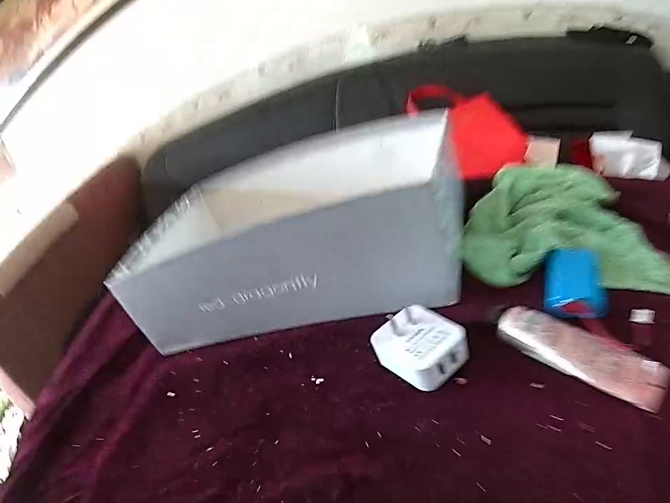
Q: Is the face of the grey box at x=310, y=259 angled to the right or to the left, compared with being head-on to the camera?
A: To the left
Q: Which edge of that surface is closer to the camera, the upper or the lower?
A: The upper edge
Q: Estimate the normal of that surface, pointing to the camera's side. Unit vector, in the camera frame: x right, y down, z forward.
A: (-0.23, 0.53, -0.81)
